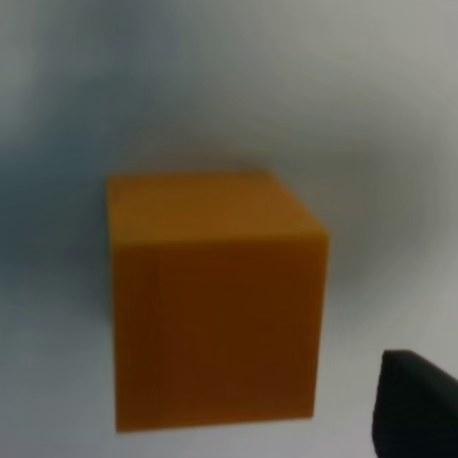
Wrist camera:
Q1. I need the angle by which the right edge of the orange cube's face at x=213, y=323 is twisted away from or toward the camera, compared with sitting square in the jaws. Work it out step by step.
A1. Normal (right, down, forward): x=0.20, y=0.35, z=-0.91
Line between the fingertips: x=0.99, y=-0.01, z=0.10
Result: away from the camera by 6°

